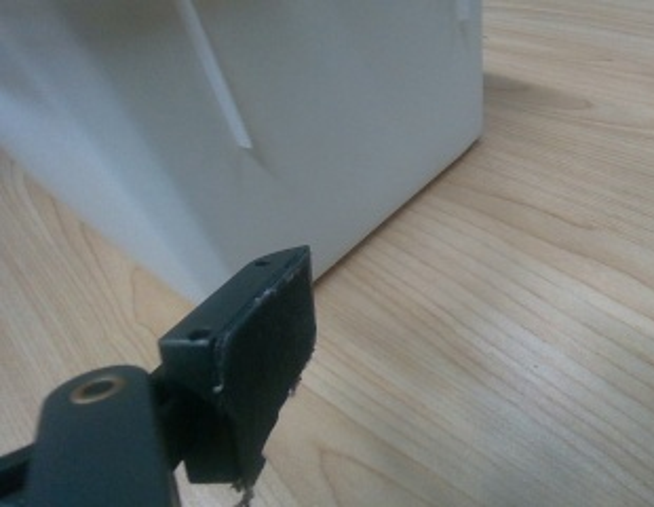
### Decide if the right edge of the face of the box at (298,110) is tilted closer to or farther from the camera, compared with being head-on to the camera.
farther

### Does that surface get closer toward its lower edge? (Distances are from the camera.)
no

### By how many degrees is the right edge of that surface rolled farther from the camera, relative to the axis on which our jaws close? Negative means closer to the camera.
53

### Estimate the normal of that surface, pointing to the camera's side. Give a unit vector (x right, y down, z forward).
x=0.67, y=0.40, z=-0.63

